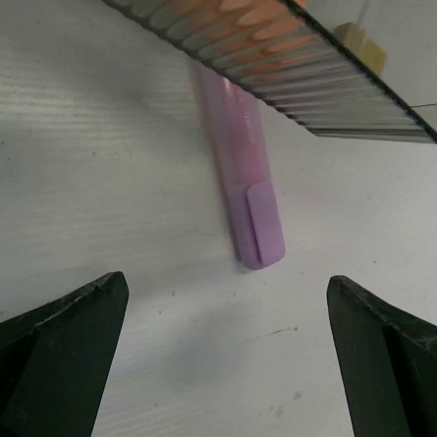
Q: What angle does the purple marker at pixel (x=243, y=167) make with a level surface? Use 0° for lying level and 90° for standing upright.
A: 5°.
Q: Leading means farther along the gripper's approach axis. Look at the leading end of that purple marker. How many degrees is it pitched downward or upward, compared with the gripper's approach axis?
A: 55° upward.
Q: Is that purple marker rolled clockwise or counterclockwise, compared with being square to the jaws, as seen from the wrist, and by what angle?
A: 15° counterclockwise.
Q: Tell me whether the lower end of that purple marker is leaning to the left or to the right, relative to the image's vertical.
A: To the right.
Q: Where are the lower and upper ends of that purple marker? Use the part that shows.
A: (x=265, y=267) and (x=219, y=57)
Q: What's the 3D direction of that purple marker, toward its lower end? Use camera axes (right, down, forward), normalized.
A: x=0.23, y=0.95, z=0.21
